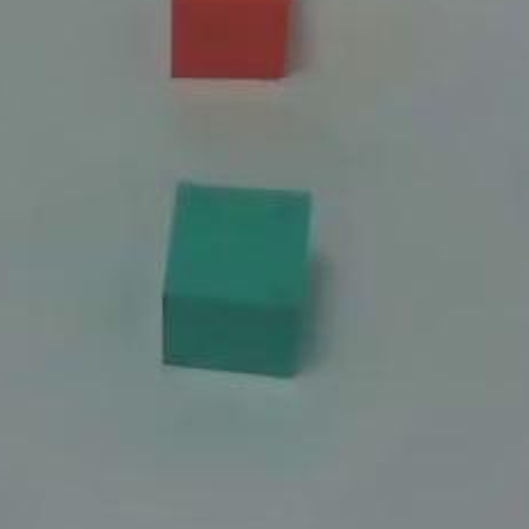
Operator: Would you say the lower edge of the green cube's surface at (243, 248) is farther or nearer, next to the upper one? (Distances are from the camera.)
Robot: Nearer.
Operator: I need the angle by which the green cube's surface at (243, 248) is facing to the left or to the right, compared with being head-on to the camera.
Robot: Right by 4 degrees.
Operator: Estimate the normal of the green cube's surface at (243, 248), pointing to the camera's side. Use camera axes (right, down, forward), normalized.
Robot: x=0.06, y=-0.56, z=-0.83
